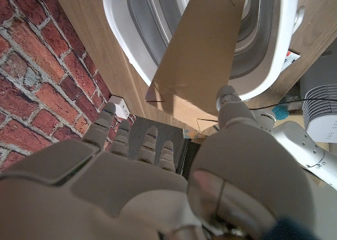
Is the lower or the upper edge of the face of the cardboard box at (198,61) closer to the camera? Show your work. Normal (right, down, forward): [0.33, -0.29, -0.90]
Result: The lower edge
